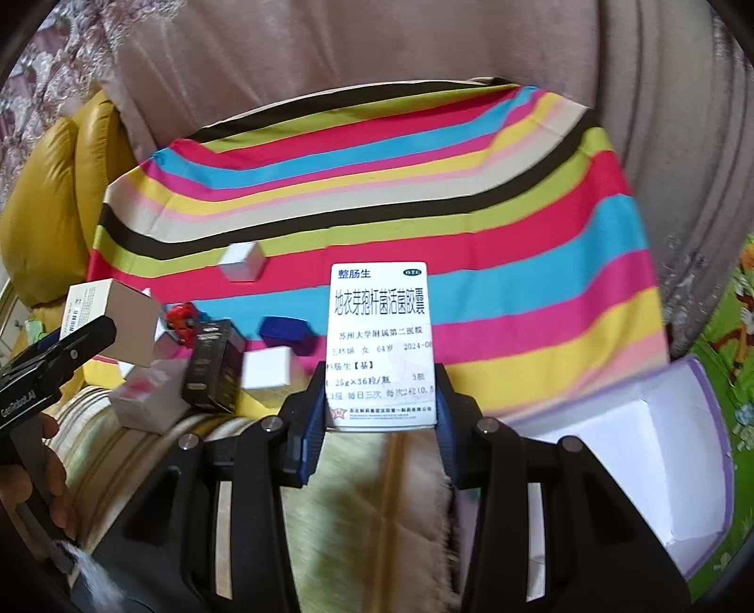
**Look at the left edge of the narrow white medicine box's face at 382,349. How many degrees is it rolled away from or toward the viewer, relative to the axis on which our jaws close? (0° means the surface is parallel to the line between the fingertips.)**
away from the viewer by 4°

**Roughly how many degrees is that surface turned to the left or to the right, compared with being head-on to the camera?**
to the left by 4°

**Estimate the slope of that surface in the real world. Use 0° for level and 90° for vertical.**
18°

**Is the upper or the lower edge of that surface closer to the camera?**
the lower edge

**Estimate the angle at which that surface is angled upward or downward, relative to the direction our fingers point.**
upward by 38°

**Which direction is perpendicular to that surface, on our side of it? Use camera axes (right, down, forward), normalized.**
[-0.08, -0.36, -0.93]

